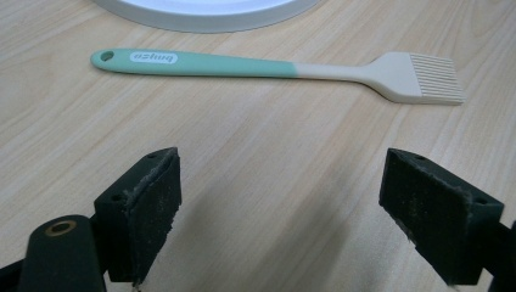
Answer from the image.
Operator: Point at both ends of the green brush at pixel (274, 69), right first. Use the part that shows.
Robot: (470, 81) and (90, 59)
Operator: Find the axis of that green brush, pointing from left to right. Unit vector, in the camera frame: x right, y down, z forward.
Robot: (1.00, 0.04, 0.06)
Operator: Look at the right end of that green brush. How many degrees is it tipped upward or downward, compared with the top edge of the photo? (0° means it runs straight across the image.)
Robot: Down by 3°.
